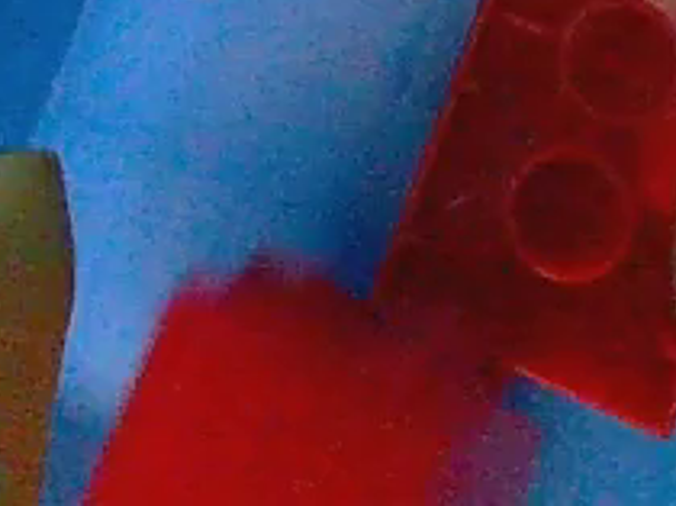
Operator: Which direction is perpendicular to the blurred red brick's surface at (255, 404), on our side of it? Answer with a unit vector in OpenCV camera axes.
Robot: [-0.13, -0.01, -0.99]
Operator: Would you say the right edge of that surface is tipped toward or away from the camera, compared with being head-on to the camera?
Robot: Toward.
